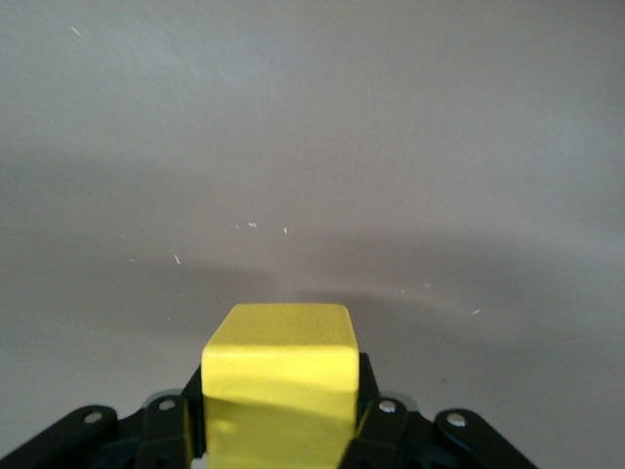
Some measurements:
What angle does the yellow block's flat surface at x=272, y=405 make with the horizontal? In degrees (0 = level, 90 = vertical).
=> 8 degrees
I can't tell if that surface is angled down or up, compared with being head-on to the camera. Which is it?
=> down
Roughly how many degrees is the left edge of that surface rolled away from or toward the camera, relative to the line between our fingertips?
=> 3 degrees toward
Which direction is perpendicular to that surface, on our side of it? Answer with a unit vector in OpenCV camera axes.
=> (0.05, 0.10, -0.99)
